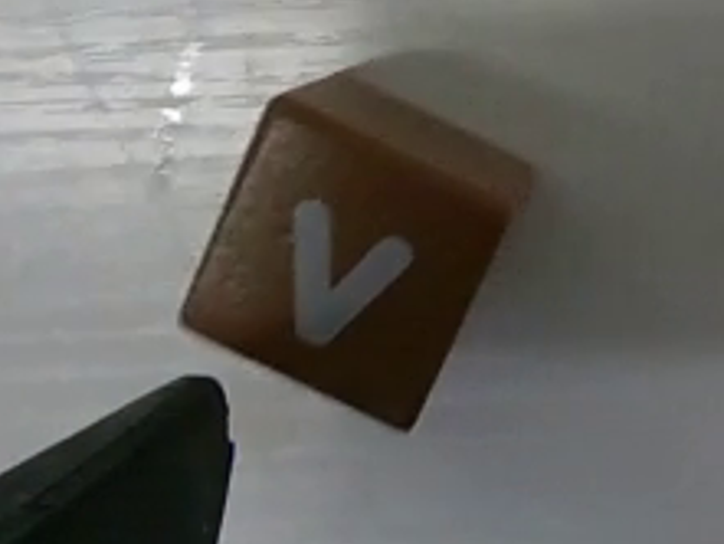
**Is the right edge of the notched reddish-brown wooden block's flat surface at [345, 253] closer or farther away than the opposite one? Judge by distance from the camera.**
Closer.

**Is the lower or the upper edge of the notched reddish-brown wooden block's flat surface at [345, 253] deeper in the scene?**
Lower.

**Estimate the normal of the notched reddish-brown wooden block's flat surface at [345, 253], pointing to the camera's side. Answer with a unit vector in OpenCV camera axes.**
x=-0.20, y=0.23, z=-0.95

